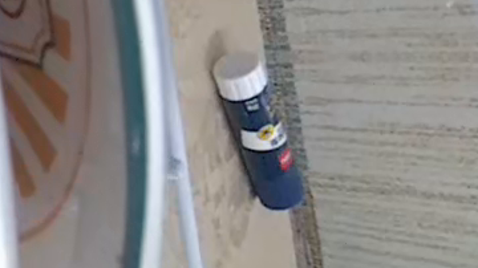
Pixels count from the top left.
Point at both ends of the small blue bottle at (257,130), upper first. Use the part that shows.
(230,53) and (286,210)
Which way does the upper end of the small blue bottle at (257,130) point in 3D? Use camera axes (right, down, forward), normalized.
x=-0.25, y=-0.74, z=-0.63
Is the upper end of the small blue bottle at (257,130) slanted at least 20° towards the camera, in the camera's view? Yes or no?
yes
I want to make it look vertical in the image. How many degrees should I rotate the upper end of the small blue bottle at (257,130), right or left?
turn it 20° right
